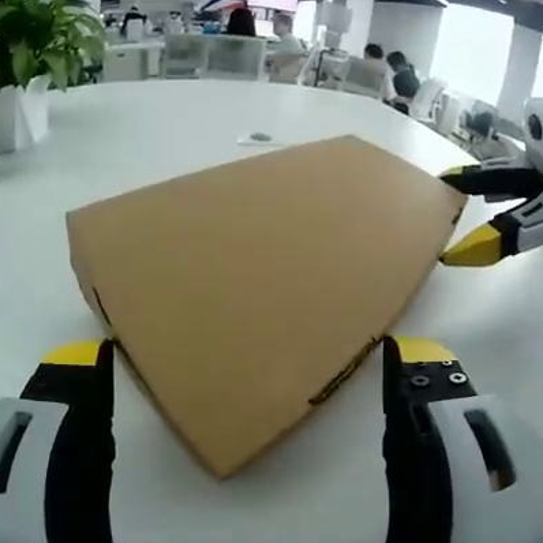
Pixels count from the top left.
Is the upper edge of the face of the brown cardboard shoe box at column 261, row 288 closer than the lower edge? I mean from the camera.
No
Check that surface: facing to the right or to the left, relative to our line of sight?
Right
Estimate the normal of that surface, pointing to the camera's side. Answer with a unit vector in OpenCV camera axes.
(0.16, -0.67, -0.73)
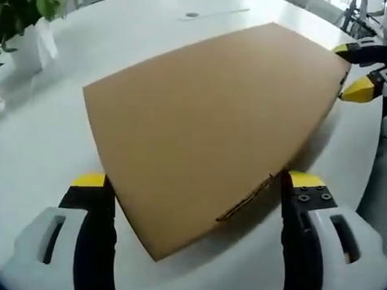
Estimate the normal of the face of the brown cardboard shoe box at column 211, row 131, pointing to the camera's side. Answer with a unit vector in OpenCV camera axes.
(-0.01, -0.47, -0.88)
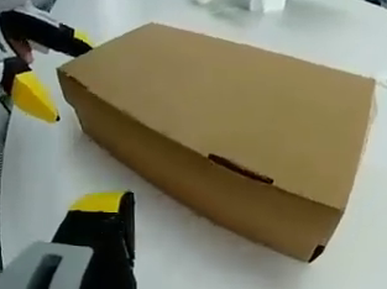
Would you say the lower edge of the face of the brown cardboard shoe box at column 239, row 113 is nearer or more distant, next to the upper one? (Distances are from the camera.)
Nearer
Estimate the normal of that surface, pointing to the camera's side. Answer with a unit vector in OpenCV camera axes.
(-0.10, -0.71, -0.70)
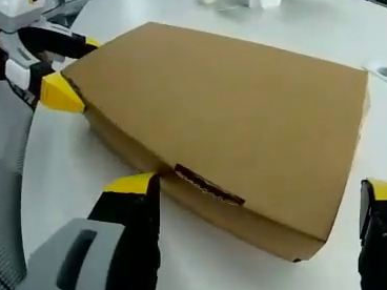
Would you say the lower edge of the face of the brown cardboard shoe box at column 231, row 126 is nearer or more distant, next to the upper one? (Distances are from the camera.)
Nearer
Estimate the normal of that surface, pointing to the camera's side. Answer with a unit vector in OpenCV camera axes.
(-0.19, -0.63, -0.76)
